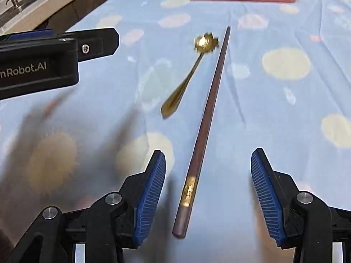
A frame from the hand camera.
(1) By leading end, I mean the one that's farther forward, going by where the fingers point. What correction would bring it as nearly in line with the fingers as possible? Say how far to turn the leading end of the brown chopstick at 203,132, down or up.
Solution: turn it down by 31°
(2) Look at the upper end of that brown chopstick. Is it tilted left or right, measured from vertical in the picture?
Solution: right
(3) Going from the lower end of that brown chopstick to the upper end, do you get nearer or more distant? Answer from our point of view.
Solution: more distant
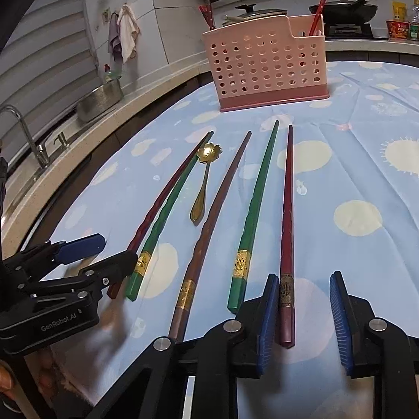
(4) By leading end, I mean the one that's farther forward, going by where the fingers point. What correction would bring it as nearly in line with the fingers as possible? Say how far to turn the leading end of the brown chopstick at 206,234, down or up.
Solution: turn it down by 32°
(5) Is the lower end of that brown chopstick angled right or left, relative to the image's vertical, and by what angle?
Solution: left by 20°
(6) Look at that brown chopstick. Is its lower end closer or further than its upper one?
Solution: closer
